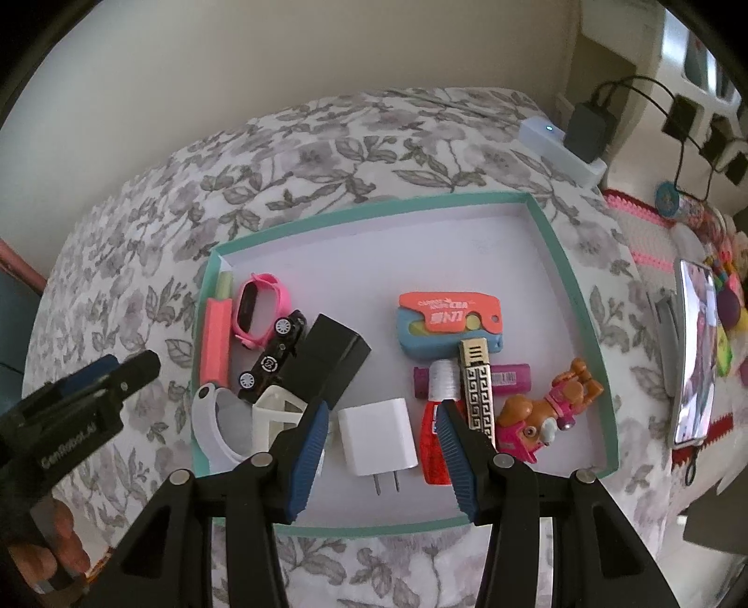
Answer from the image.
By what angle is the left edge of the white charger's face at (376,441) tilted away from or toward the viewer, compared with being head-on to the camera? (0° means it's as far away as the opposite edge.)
away by 5°

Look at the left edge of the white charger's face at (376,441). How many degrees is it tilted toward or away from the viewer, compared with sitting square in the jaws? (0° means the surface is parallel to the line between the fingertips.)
away by 5°

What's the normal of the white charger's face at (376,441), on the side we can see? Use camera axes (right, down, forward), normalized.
x=-0.09, y=-0.40, z=-0.91

